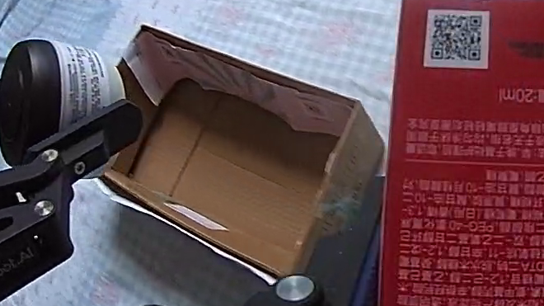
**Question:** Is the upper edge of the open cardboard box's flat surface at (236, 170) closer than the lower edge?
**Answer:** No

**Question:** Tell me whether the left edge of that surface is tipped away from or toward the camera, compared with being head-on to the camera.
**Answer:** Away

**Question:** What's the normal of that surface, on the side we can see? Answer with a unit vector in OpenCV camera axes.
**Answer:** x=-0.42, y=-0.34, z=-0.84

